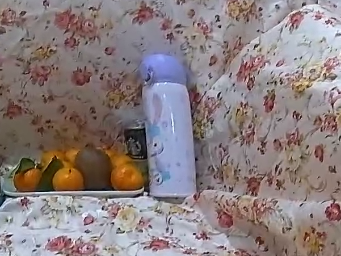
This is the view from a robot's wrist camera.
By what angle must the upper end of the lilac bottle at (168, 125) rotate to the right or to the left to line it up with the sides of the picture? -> turn it right by 7°
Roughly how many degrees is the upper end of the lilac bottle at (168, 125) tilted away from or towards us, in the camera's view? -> away by 8°
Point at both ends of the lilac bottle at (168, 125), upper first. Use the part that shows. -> (157, 54) and (174, 197)
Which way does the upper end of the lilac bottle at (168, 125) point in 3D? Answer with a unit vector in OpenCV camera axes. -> (-0.07, -0.99, 0.14)
